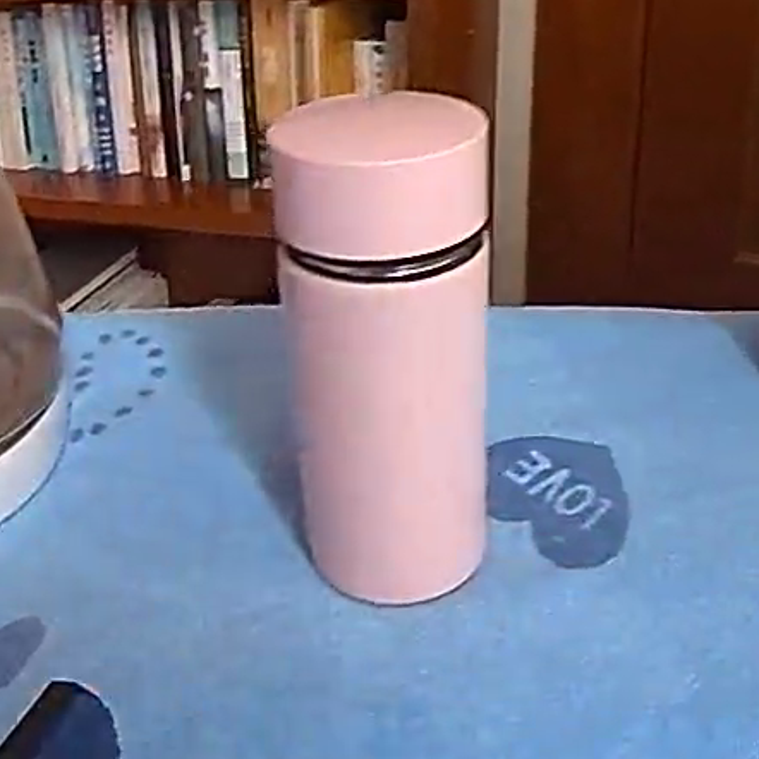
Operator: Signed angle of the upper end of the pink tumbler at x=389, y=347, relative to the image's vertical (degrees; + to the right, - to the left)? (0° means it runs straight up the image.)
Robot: -2
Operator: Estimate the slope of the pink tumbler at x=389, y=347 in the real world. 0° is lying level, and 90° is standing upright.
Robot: 89°
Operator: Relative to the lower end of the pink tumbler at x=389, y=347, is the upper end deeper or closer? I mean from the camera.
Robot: Closer
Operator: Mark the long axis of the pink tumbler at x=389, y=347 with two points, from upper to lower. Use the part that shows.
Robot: x=382, y=92 and x=401, y=602
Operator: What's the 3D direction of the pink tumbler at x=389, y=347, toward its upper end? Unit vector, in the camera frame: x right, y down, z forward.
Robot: [-0.04, -0.84, -0.55]
